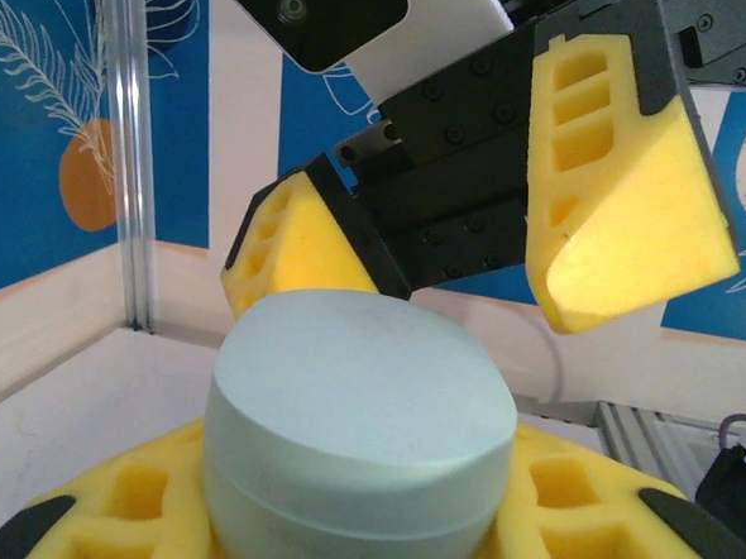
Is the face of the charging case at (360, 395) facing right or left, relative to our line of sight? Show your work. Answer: Normal (right, down, forward): (0.17, -0.91, -0.37)
Result: right
